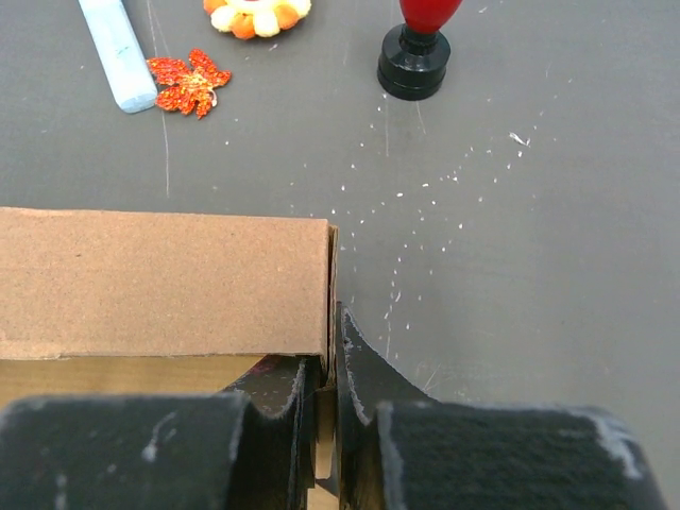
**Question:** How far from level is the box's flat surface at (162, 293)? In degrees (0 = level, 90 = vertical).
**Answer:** 21°

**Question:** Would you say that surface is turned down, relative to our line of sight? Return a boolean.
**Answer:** false

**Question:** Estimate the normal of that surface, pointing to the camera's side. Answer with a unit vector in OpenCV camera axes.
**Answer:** [0.05, -0.67, -0.74]

